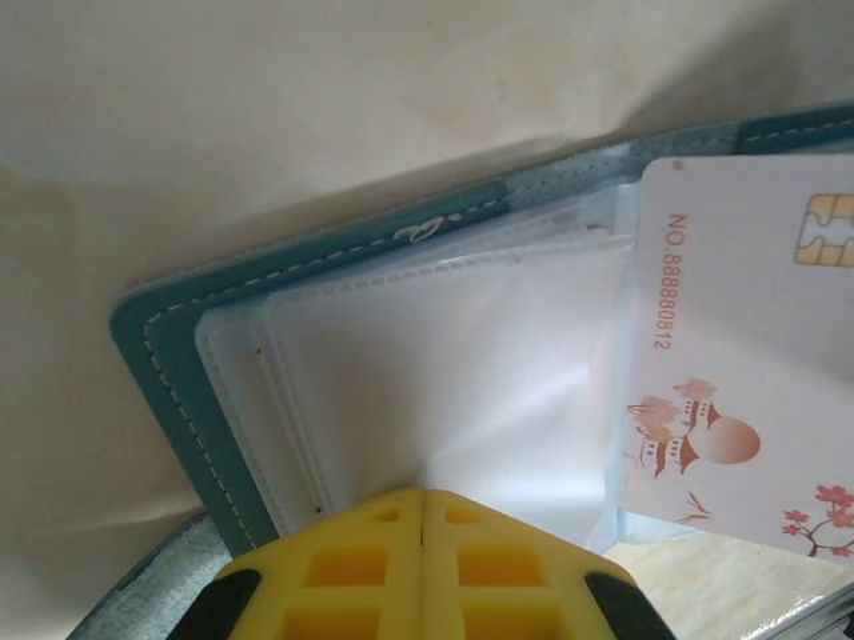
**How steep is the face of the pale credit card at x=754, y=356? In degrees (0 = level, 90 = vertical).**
49°.

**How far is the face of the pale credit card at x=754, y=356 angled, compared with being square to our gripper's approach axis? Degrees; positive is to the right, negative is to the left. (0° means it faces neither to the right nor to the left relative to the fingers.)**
-26

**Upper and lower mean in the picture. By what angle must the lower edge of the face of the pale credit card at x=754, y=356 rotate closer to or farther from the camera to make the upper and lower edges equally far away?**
Turn it 29° closer to the camera.

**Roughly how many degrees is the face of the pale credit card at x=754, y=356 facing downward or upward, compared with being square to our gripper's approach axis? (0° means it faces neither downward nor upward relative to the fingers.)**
4° downward.

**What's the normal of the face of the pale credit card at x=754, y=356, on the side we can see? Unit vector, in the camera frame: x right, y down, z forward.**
[-0.44, 0.44, -0.79]

